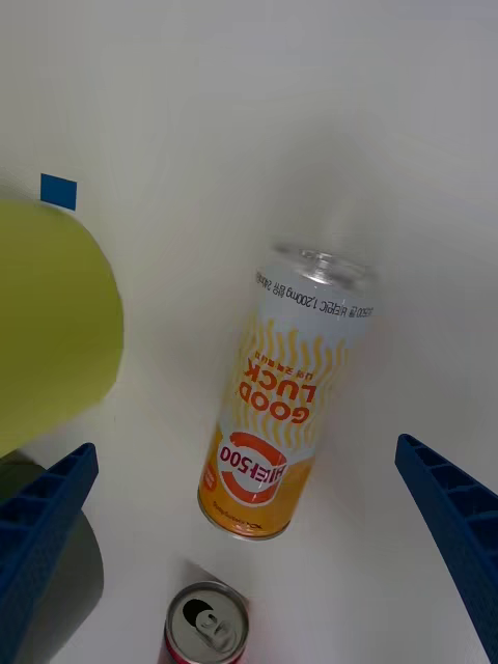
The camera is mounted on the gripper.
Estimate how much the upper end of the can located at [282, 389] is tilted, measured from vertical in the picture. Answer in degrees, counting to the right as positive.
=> 18
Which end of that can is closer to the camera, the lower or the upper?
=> The upper end
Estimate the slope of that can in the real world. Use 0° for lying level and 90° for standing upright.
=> 0°
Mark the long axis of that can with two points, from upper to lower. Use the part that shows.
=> [327, 251] and [235, 535]
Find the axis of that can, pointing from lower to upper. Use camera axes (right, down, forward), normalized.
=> [0.25, -0.90, -0.35]
